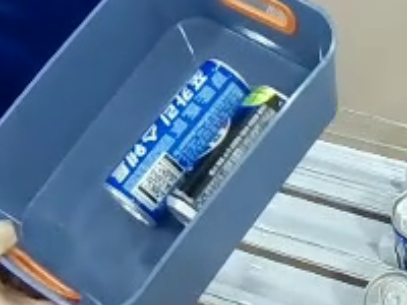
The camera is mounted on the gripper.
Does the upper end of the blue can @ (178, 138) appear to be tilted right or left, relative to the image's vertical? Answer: Right
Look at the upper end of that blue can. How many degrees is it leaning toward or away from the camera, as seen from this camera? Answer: 8° away
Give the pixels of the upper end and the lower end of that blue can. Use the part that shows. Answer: (235, 72) and (123, 206)
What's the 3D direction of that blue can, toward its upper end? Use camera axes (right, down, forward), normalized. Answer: x=0.63, y=-0.76, z=0.14
